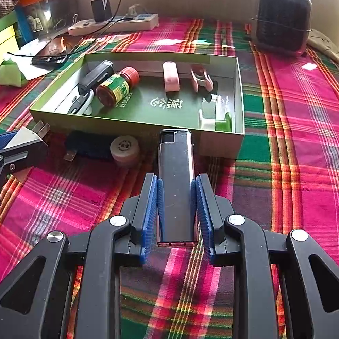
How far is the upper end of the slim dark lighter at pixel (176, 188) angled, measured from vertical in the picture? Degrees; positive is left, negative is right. 3
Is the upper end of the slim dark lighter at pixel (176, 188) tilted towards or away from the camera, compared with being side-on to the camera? Away
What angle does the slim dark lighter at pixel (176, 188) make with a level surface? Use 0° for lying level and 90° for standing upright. 12 degrees
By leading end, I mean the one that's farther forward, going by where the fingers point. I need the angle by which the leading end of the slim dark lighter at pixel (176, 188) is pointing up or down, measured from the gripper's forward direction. 42 degrees up
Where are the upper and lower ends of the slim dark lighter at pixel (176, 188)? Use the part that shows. (173, 129) and (179, 246)
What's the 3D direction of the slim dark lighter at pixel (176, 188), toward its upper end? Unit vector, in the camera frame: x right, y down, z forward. (-0.03, -0.93, 0.37)
